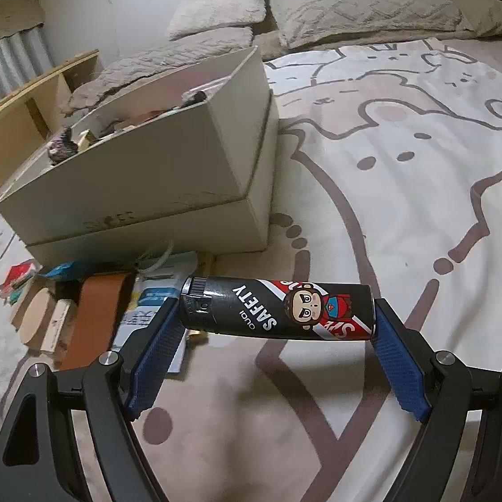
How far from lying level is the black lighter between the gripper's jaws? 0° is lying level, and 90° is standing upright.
15°
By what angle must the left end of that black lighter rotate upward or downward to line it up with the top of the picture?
turn it down by 3°
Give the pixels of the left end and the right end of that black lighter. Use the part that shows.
178,301 and 375,313
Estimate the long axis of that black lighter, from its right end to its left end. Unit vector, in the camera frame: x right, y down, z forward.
(-0.99, -0.06, 0.14)
